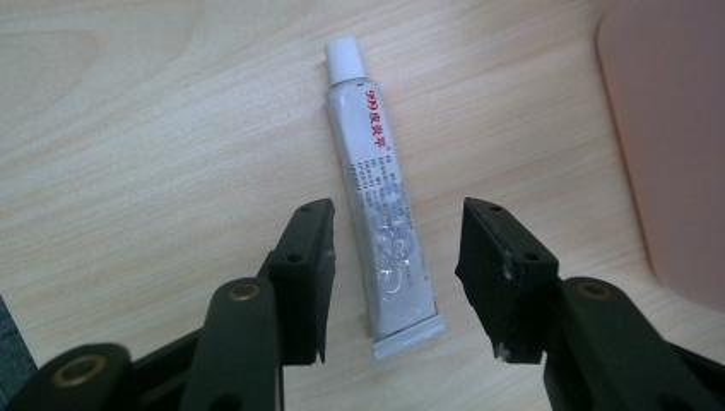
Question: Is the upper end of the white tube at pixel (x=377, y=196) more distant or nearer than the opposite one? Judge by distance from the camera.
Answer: nearer

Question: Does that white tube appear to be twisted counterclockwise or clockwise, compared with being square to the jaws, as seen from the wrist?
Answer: CCW

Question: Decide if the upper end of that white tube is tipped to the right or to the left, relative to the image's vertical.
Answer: left

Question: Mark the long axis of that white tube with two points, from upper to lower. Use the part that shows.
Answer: (x=341, y=37) and (x=412, y=352)

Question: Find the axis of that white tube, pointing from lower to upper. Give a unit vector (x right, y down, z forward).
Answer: x=-0.22, y=-0.96, z=-0.19

